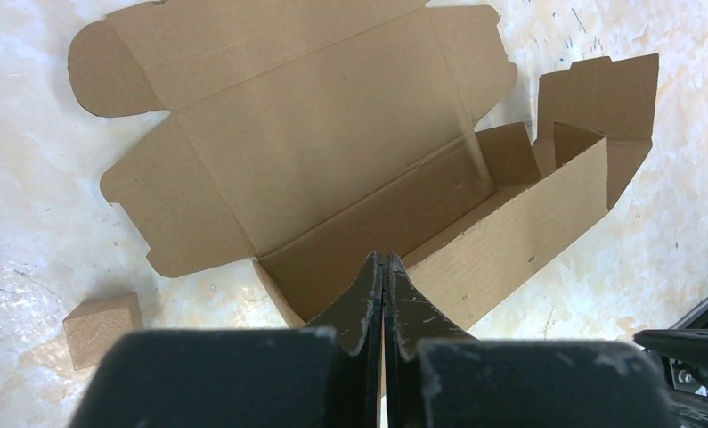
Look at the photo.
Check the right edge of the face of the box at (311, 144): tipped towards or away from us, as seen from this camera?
Away from us
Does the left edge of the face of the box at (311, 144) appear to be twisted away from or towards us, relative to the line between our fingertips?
Towards us
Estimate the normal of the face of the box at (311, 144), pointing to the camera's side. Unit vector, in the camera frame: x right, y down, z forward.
(0.34, 0.06, -0.94)
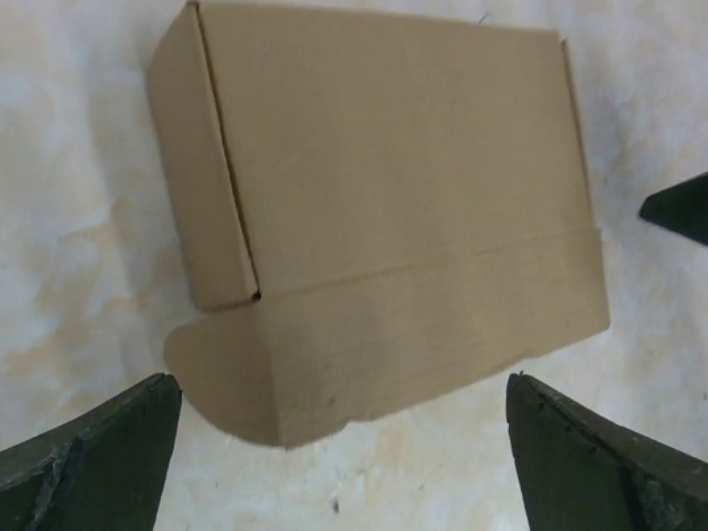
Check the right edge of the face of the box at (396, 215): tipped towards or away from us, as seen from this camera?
Away from us
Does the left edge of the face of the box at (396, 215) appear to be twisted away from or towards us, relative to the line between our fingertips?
Towards us
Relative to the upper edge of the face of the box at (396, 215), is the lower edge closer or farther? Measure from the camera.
Closer
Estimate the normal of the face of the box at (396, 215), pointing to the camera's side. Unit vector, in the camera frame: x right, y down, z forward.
(0.53, -0.13, -0.84)
